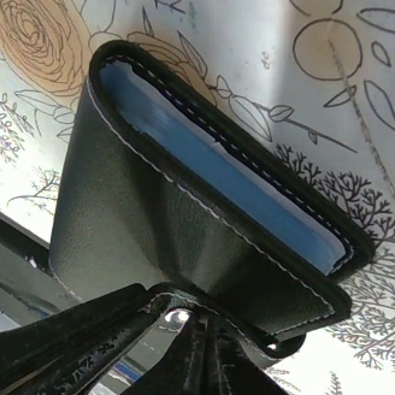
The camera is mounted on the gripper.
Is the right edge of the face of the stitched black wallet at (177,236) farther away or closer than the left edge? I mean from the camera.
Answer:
Closer.
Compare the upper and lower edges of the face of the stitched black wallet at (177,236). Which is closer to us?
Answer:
Upper.
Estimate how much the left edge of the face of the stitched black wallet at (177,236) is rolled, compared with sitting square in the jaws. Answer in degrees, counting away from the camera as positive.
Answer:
32
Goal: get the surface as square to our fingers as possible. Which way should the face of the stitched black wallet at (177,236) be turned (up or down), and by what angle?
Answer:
0°.
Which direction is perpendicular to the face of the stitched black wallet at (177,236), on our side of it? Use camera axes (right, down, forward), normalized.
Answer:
(-0.54, 0.59, -0.60)
